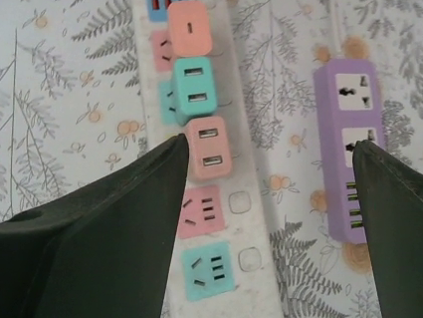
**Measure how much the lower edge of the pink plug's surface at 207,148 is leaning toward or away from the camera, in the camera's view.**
toward the camera by 6 deg

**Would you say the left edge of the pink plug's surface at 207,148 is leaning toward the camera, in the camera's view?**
yep

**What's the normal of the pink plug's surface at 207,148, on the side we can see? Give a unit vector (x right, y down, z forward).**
x=0.15, y=-0.07, z=-0.99

